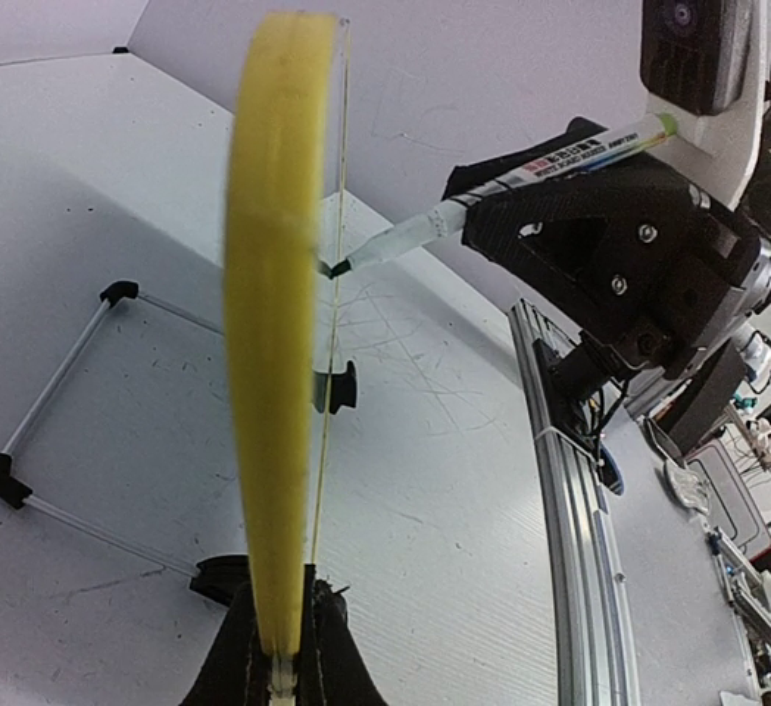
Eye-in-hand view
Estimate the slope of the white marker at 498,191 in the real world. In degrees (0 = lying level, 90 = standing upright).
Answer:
53°
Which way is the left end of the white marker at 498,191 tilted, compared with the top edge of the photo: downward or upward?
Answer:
Down
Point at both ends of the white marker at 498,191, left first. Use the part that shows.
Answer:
328,271 and 672,116
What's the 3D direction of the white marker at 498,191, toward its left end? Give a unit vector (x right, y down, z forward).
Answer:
[-0.91, 0.42, -0.03]
